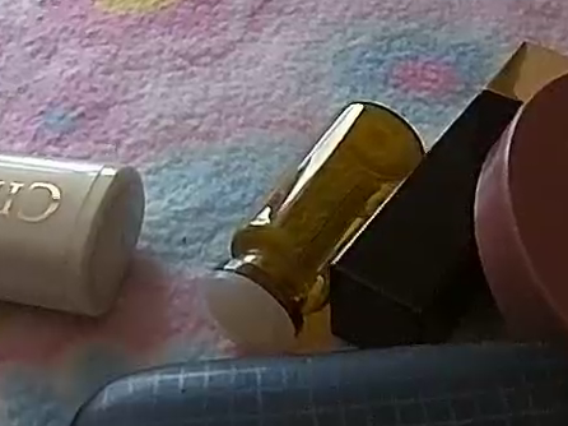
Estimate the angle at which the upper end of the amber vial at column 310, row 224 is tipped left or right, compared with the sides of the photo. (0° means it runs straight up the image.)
Right by 35°.

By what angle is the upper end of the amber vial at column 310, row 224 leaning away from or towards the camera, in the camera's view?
Away by 30°.

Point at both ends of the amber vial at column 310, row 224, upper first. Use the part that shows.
column 391, row 110 and column 230, row 339

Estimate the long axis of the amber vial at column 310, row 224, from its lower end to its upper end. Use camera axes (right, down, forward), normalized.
(0.51, -0.71, 0.49)

